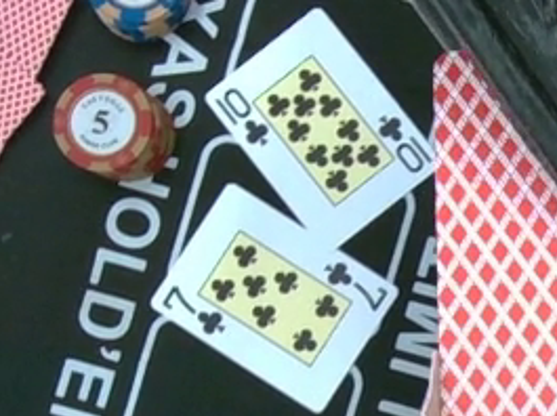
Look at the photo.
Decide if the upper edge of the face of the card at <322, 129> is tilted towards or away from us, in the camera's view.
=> away
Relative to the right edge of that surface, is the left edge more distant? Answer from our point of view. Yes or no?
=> yes
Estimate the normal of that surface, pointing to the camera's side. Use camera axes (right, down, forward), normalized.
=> [-0.43, -0.31, -0.85]
